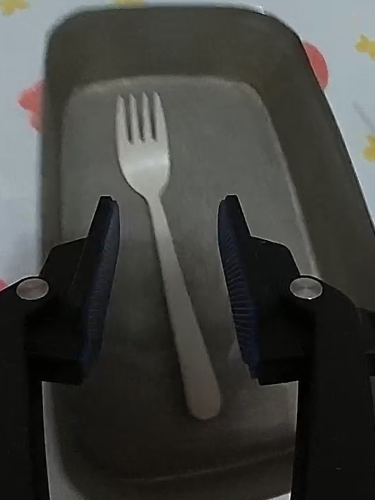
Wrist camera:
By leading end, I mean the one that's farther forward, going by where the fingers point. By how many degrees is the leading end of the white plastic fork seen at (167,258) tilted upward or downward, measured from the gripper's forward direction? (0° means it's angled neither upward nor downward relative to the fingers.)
upward by 40 degrees
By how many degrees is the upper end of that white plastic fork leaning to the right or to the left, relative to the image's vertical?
to the left by 14 degrees
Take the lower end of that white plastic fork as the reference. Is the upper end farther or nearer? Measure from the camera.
farther
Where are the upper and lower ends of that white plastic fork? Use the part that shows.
(129,94) and (209,418)
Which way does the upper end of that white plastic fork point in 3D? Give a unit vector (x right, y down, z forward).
[-0.25, -0.94, 0.24]
